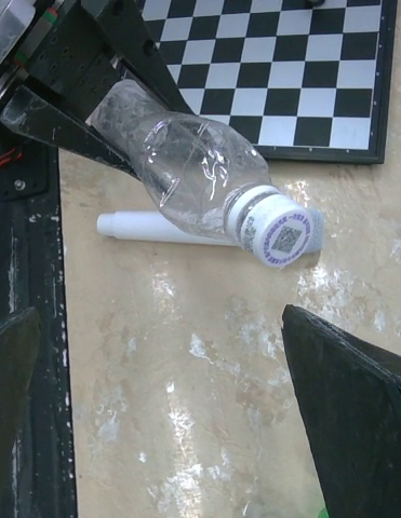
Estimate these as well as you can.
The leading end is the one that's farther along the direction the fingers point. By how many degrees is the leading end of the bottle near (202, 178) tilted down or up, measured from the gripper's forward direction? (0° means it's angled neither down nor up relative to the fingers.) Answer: Down by 7 degrees
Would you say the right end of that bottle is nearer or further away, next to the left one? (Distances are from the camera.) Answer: Nearer
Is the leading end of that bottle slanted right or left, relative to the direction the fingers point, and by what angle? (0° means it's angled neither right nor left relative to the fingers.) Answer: Left by 31 degrees
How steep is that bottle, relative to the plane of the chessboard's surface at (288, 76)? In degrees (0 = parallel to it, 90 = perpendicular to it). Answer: 15 degrees
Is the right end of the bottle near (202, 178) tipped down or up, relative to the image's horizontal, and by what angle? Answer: Down by 38 degrees
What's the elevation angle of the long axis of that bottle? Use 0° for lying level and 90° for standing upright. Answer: 16 degrees
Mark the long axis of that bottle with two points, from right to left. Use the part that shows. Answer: (299, 255) and (102, 99)
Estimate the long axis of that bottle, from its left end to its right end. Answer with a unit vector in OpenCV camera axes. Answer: x=0.57, y=0.58, z=-0.59
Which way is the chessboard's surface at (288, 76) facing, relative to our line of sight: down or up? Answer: Up
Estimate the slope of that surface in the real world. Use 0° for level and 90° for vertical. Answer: 1 degree
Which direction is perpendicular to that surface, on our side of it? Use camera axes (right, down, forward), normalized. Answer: x=-0.19, y=-0.31, z=-0.93
